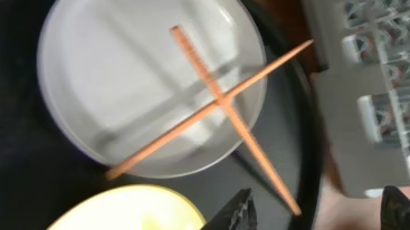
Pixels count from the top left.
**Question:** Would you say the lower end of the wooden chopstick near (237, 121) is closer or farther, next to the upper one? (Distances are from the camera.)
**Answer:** farther

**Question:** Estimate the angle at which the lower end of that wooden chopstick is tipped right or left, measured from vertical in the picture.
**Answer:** 34 degrees right

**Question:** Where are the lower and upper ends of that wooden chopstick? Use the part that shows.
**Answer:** (299, 214) and (173, 27)

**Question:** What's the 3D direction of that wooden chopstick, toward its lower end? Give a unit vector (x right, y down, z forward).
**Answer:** [0.53, 0.75, 0.40]

